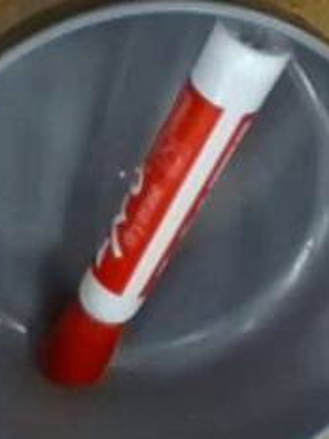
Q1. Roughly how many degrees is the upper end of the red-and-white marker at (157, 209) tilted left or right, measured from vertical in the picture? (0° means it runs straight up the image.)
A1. 28 deg right

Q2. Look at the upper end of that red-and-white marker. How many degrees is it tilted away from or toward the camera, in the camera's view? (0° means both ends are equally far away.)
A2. 37 deg toward the camera

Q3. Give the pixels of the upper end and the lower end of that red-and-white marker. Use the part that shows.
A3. (253, 32) and (62, 385)

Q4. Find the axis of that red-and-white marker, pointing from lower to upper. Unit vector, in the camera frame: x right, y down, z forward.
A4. x=0.39, y=-0.71, z=-0.59

